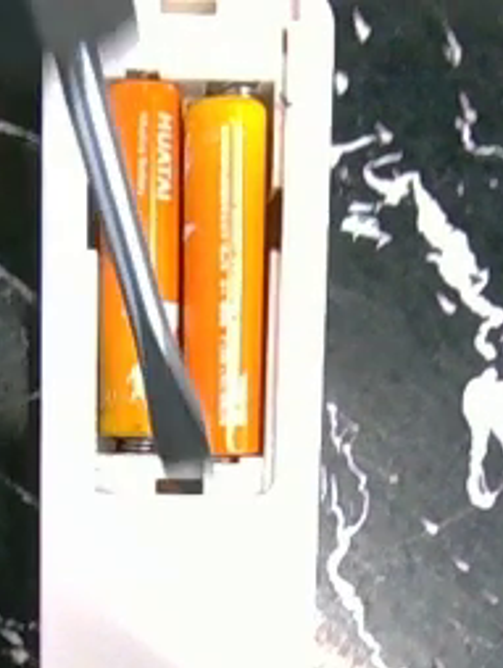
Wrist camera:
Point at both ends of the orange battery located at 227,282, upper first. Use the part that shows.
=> 225,90 and 228,456
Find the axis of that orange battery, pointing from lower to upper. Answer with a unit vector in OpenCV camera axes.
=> [-0.01, -0.99, 0.15]
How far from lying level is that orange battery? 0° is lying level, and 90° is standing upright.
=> 1 deg
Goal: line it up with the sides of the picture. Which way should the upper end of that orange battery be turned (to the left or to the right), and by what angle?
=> 0 deg
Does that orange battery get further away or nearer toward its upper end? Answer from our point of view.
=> further away
